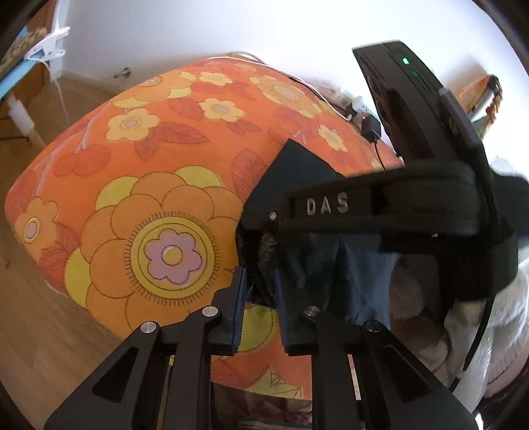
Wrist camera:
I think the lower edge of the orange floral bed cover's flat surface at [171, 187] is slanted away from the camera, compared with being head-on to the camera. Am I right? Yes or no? No.
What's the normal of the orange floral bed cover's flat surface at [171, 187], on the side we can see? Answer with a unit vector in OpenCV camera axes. x=0.39, y=-0.50, z=-0.77
